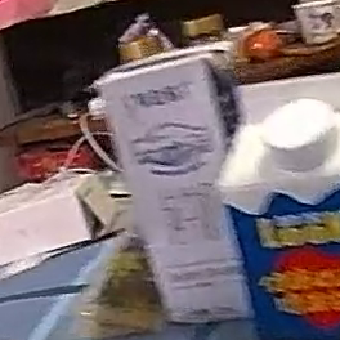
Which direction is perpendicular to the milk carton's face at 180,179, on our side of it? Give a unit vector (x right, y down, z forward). x=-0.38, y=0.32, z=-0.87
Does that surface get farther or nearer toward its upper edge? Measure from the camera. nearer
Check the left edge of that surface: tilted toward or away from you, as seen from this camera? away
